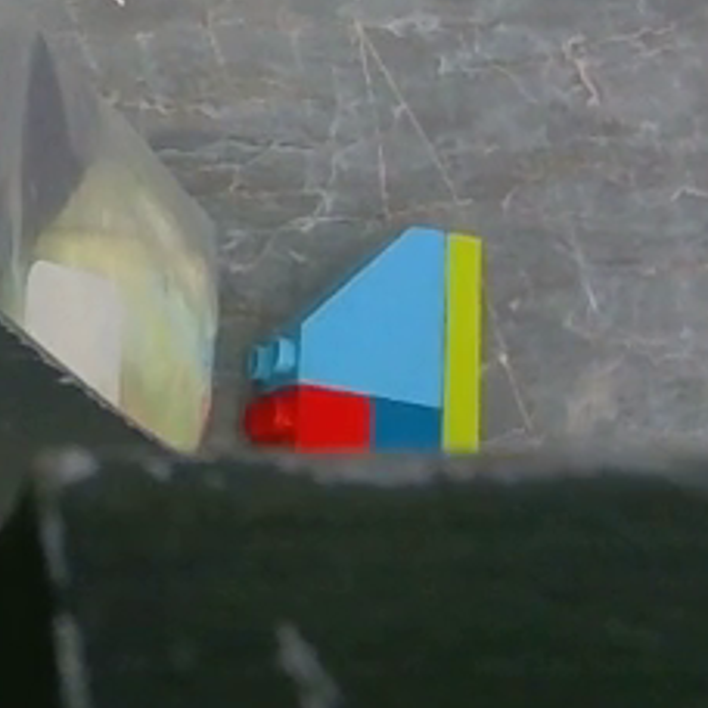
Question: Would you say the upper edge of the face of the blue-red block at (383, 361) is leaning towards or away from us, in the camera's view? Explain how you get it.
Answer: Normal (right, down, forward): [0.38, -0.14, -0.91]
Result: away

